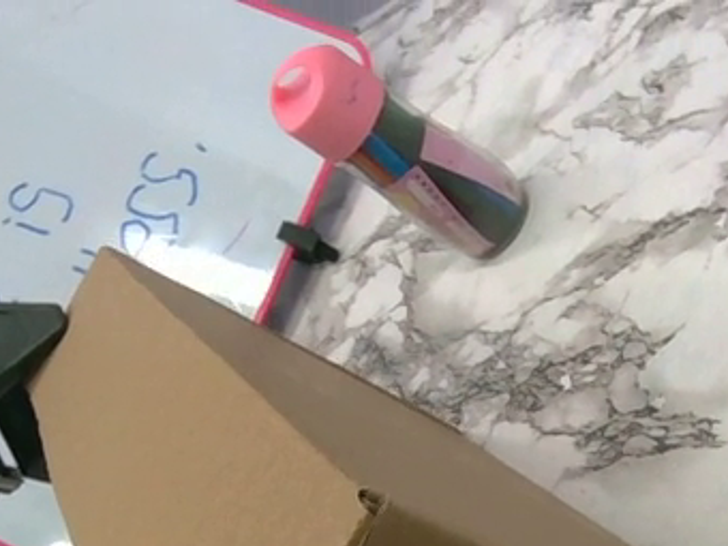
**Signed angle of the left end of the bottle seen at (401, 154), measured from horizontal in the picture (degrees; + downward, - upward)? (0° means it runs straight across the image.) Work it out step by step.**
Ends: left (281, 67); right (514, 237)
Result: -36

